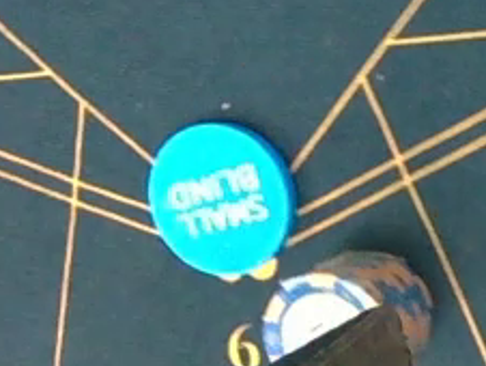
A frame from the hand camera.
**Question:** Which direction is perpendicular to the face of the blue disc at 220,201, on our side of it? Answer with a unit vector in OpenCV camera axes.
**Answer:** x=-0.53, y=0.13, z=-0.84

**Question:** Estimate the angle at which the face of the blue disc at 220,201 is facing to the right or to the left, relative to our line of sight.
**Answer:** Left by 34 deg.

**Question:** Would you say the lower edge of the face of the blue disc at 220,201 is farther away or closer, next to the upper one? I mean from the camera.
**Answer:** Farther away.

